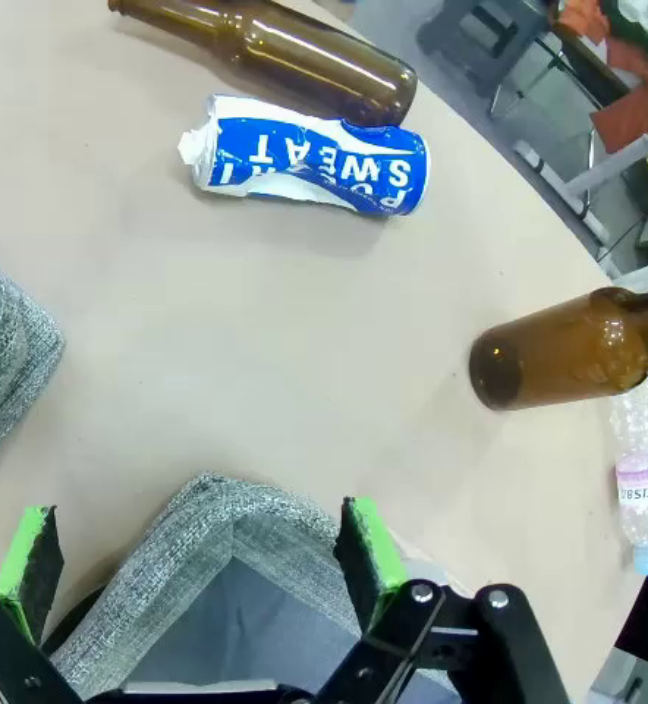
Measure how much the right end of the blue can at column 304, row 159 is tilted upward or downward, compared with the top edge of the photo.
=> 11° downward
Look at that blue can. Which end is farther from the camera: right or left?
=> the right end
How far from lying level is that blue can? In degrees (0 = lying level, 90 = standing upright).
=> 3°
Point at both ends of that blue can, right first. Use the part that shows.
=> column 426, row 187 and column 180, row 139
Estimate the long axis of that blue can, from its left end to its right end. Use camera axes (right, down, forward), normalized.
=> (0.89, 0.06, 0.44)
